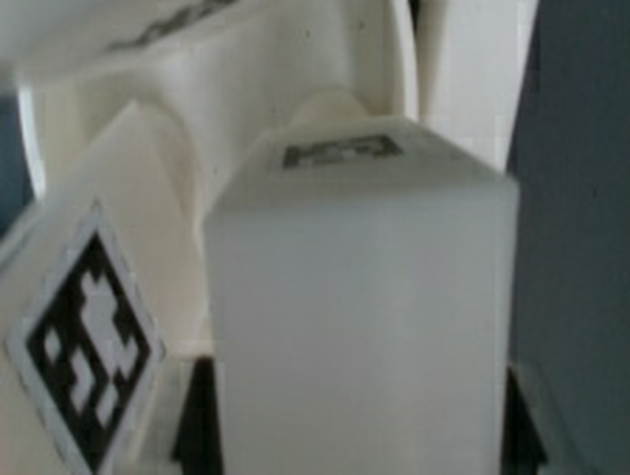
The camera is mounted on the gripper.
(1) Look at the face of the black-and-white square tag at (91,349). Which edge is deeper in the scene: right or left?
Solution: The right edge
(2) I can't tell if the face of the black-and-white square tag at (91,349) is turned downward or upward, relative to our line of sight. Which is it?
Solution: Upward
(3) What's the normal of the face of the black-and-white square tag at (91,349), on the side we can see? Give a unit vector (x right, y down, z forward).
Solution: x=0.81, y=-0.29, z=-0.50
